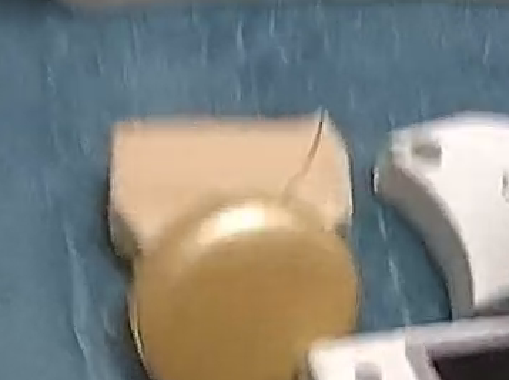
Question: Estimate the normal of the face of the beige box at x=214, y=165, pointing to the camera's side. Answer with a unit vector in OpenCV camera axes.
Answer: x=0.12, y=-0.62, z=-0.78

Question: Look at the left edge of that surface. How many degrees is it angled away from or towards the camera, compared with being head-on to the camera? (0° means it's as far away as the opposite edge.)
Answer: Towards the camera by 6°

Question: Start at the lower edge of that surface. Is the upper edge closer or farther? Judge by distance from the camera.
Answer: Farther

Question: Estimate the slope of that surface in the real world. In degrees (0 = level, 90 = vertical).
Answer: 4°

